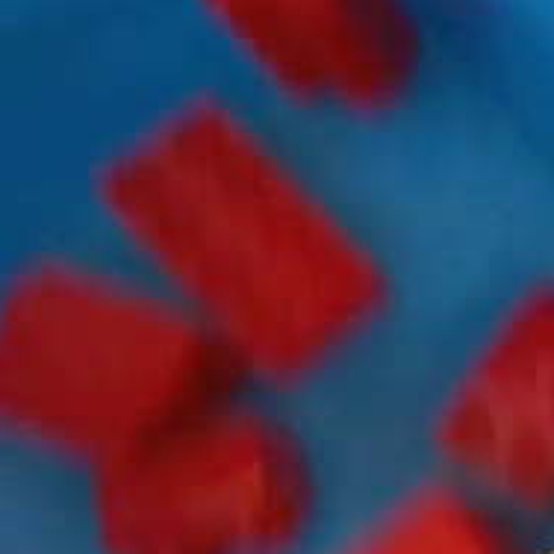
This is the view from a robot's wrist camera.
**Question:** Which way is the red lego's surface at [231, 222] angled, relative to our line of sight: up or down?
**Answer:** Up.

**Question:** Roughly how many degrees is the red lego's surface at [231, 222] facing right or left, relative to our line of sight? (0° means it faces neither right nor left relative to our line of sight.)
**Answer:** Left by 19 degrees.

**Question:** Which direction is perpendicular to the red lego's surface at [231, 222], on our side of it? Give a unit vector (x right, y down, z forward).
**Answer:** [-0.29, -0.22, -0.93]

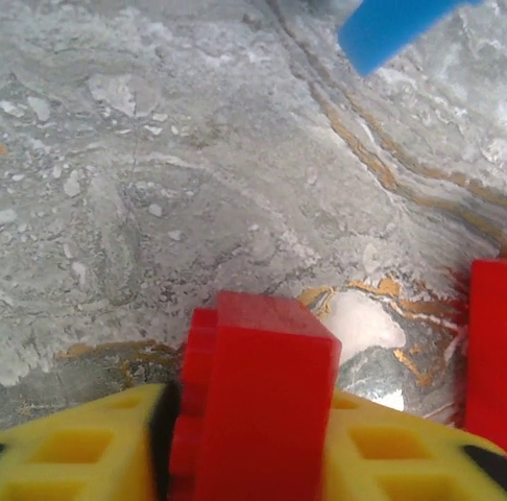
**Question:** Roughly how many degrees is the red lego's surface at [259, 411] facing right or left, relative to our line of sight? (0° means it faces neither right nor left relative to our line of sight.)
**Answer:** Right by 5 degrees.

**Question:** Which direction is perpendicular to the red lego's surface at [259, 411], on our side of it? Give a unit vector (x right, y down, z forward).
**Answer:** [0.07, 0.11, -0.99]

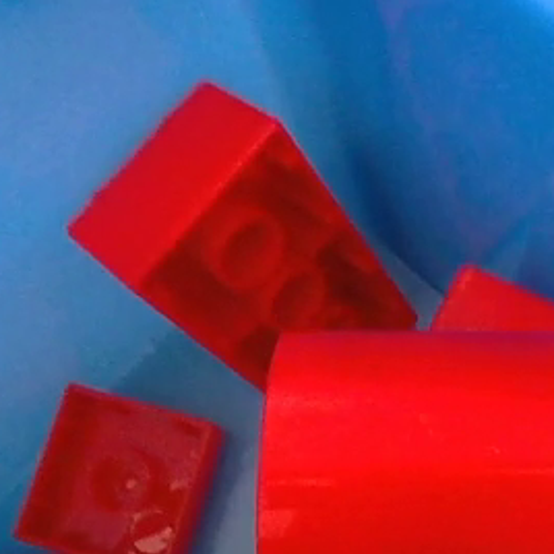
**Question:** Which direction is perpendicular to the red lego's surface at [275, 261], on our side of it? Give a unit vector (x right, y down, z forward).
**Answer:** [0.59, 0.54, -0.60]

